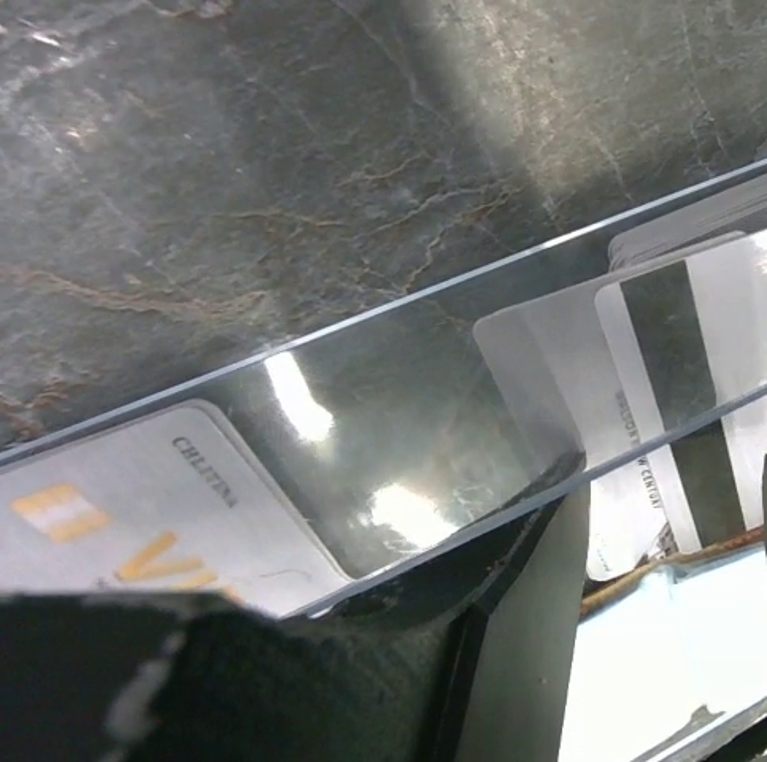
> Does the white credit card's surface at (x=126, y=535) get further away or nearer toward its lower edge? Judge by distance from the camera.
further away
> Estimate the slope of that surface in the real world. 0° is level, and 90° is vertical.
10°
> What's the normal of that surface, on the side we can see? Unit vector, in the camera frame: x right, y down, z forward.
(0.23, 0.40, -0.89)
